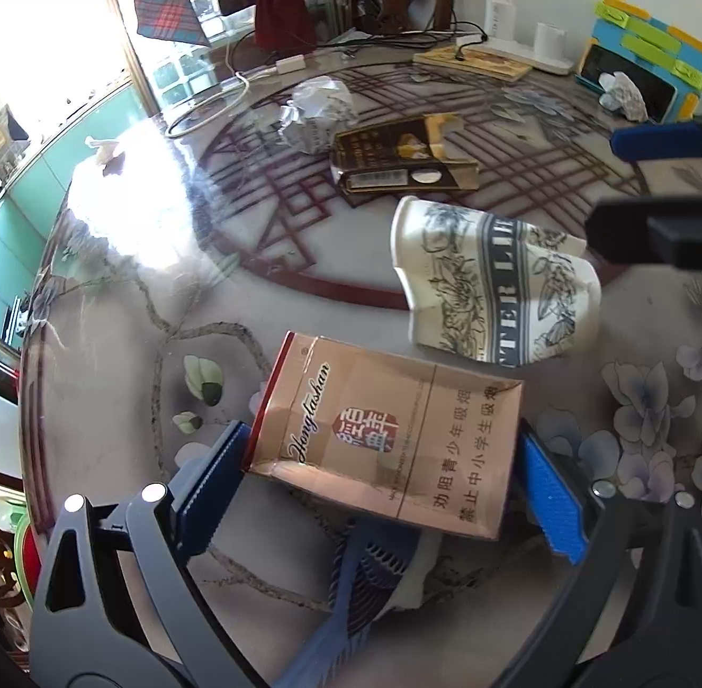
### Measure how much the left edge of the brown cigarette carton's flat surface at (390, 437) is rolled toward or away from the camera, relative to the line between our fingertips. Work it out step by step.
Normal (right, down, forward): (-0.17, -0.38, -0.91)
Line between the fingertips: (1.00, 0.01, -0.08)
Result: Away from the camera by 6°

